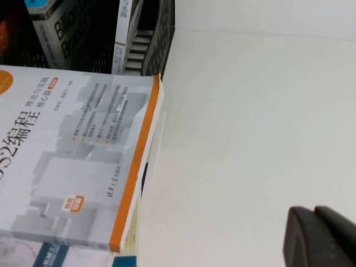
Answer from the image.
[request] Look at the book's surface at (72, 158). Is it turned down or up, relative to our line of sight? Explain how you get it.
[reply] Normal (right, down, forward): (-0.08, -0.66, -0.75)
Result: Up
